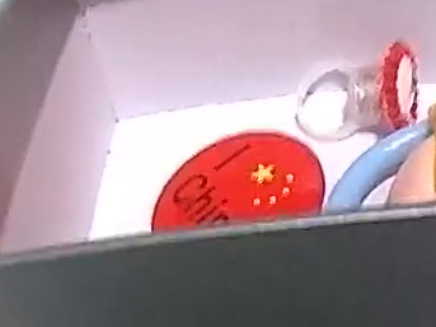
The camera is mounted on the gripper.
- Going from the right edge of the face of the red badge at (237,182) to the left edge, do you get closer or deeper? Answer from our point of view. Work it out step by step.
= Normal (right, down, forward): [-0.30, -0.68, -0.67]
Result: deeper
